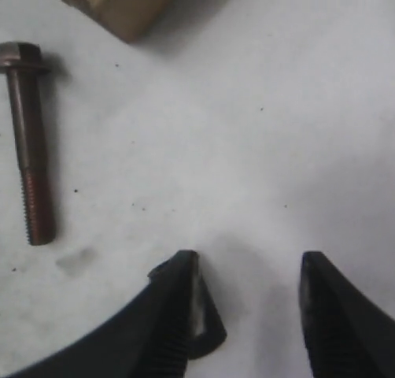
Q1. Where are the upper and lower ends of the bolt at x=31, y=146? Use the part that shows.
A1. x=17, y=42 and x=44, y=244

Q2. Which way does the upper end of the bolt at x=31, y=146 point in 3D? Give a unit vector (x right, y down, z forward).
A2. (-0.09, -0.99, -0.14)

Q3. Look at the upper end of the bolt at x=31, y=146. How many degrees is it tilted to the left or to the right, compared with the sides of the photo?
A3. 8 degrees to the left

